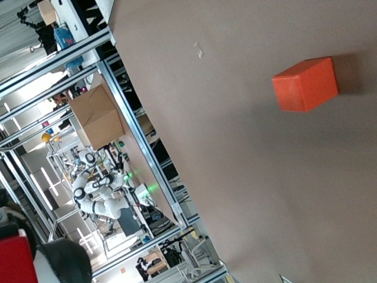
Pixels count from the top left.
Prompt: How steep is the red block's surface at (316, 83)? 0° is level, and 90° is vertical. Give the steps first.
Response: Normal (right, down, forward): (0.41, 0.14, -0.90)
Up: (-0.84, 0.46, -0.29)
Result: 89°

